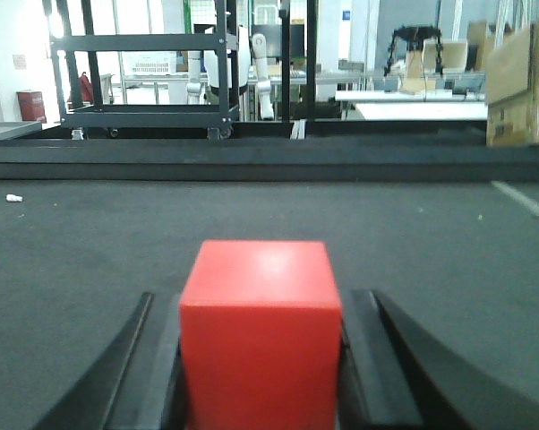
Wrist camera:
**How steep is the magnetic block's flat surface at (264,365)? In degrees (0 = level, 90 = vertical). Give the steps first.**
Normal (right, down, forward): [0.06, 0.37, -0.93]
Up: [-0.01, -0.93, -0.36]
Result: 89°

